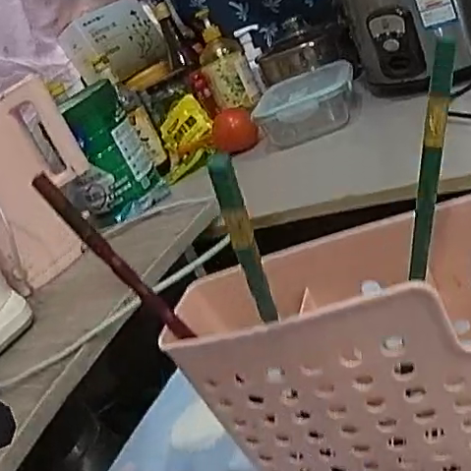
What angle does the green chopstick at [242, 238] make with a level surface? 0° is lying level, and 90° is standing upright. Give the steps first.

Ends: lower [271, 323]; upper [215, 152]
Axis, upper to lower (right, down, forward): x=0.24, y=0.68, z=0.69
Up: x=-0.45, y=-0.83, z=-0.32
Result: 64 deg

